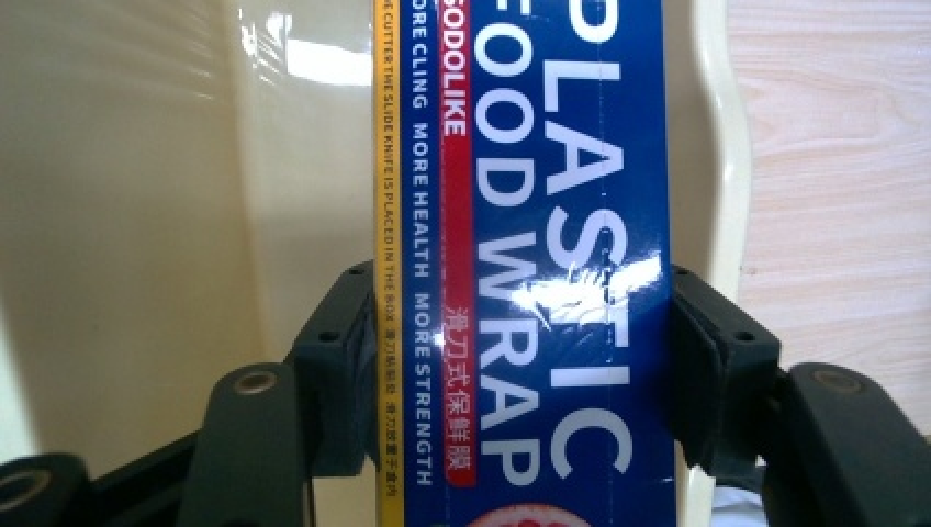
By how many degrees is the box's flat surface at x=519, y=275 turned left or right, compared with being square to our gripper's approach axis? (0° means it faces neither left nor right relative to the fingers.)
right by 4°
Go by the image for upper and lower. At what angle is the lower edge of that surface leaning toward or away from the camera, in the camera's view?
0°
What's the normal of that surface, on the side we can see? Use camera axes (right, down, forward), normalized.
[0.07, -0.02, -1.00]
